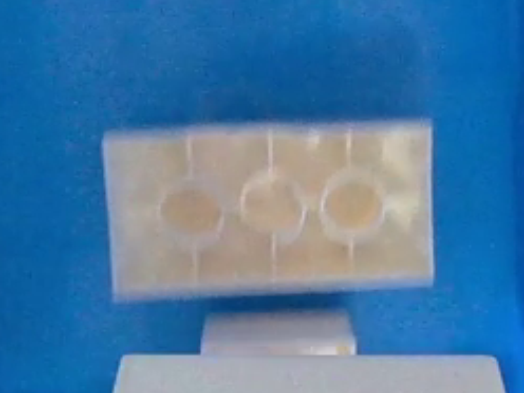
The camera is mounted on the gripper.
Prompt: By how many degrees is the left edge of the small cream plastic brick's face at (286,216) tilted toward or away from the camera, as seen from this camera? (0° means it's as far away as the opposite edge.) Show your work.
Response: Normal (right, down, forward): [0.00, 0.14, -0.99]
Result: toward by 1°

